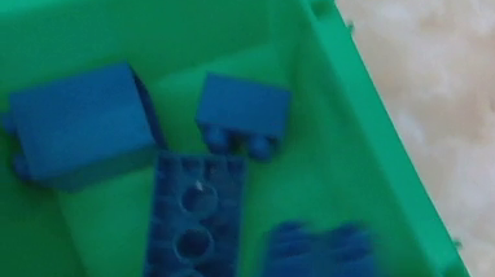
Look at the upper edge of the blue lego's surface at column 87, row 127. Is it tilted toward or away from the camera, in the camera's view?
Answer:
away
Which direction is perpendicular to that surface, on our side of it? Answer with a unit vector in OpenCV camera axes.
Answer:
[0.00, -0.18, -0.98]
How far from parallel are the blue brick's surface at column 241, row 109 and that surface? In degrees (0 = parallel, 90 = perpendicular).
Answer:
3 degrees
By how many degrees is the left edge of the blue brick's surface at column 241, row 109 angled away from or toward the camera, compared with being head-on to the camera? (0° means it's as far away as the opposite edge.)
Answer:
4 degrees away
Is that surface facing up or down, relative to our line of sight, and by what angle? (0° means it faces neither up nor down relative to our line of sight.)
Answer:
15 degrees up
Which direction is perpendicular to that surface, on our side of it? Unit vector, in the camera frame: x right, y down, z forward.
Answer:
[-0.05, -0.20, -0.98]
